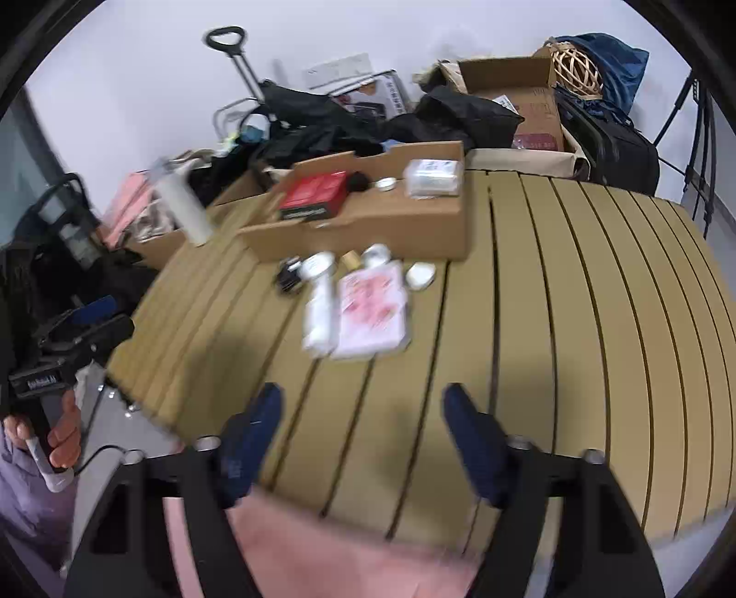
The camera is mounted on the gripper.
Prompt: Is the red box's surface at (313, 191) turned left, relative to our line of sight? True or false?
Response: true

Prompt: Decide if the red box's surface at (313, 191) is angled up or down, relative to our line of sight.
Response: up

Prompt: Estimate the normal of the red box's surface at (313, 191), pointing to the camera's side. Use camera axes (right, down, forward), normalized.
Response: [-0.27, -0.59, -0.77]

